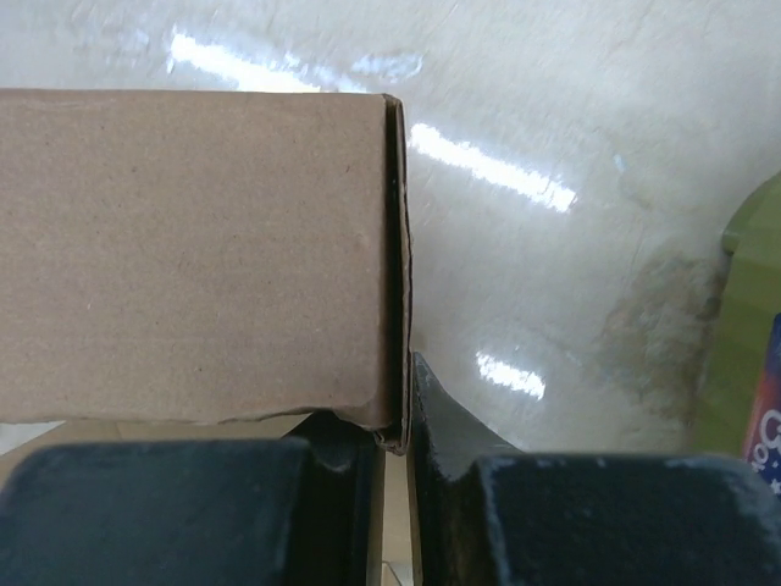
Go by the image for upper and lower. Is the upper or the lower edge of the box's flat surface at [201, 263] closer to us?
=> the lower edge
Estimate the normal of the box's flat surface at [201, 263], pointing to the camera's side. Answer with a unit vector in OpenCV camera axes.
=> x=-0.01, y=-0.14, z=-0.99
